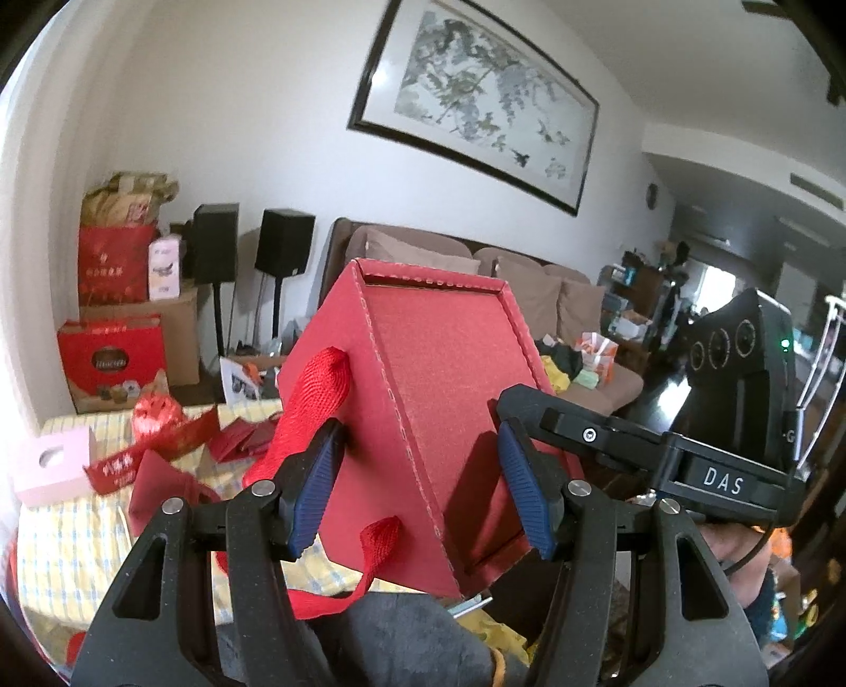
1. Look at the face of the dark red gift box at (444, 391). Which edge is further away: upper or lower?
Upper.
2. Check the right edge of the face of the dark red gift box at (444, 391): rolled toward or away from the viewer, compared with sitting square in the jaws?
Away.
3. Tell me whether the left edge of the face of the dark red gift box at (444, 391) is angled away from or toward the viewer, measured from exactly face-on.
Toward.
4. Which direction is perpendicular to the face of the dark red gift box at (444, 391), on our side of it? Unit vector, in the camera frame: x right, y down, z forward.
(0.56, -0.38, -0.73)
